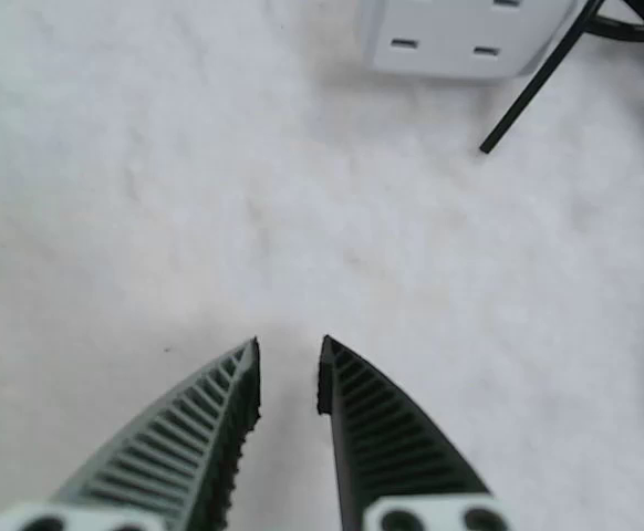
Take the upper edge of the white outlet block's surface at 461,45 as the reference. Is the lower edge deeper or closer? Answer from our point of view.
deeper

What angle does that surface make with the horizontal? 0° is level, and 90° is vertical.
70 deg

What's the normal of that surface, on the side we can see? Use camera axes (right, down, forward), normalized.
x=0.07, y=0.88, z=-0.48

